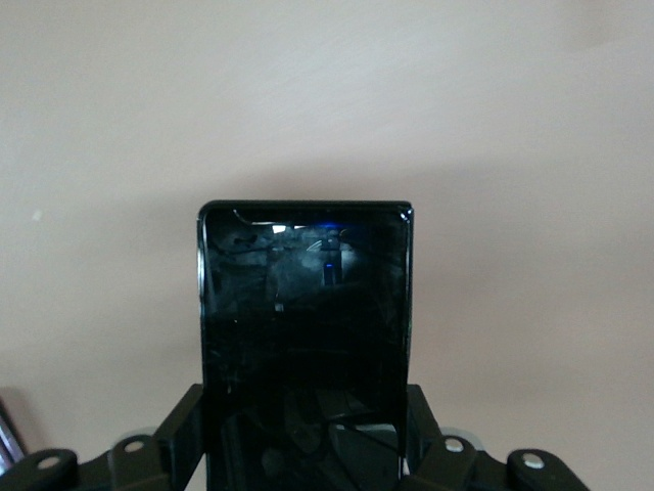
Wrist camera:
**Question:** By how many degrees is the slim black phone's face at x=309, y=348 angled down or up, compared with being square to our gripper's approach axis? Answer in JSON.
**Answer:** {"direction": "down", "degrees": 2}

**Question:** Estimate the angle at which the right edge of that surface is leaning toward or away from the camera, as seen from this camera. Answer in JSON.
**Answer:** {"direction": "toward", "degrees": 4}

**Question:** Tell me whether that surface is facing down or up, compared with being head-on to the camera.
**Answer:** down

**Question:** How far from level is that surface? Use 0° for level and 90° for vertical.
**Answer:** 9°

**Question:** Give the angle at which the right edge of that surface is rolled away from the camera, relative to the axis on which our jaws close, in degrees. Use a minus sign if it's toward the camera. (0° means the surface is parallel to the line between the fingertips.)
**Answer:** 0

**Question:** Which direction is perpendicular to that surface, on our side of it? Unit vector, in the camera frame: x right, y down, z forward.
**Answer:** (-0.02, 0.11, -0.99)

